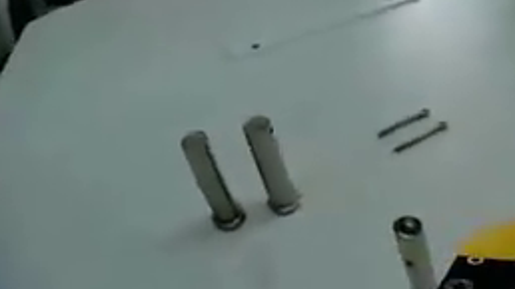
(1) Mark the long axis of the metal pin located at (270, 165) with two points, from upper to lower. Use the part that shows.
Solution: (253, 116) and (290, 213)
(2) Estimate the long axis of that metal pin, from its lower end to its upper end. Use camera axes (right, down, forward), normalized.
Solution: [-0.28, -0.79, -0.54]
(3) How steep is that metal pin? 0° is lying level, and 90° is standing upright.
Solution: 89 degrees
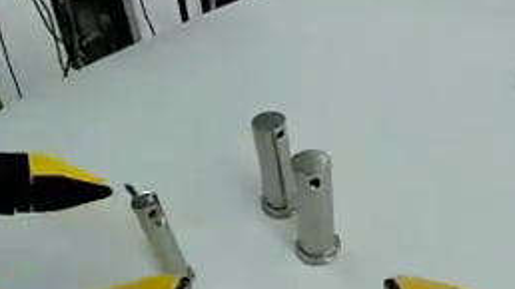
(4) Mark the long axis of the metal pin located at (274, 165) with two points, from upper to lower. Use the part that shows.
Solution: (268, 111) and (280, 218)
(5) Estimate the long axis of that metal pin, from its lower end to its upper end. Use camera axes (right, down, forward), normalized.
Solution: [-0.11, -0.82, -0.56]
